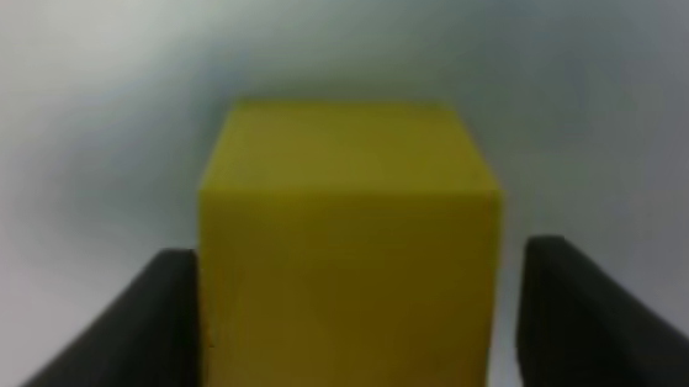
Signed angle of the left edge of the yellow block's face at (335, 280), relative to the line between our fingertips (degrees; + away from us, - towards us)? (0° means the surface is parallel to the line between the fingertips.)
1
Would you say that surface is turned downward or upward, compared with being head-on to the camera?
down
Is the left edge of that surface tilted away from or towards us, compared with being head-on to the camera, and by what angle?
1° towards
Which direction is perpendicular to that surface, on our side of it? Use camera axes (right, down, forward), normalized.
(0.03, 0.33, -0.94)
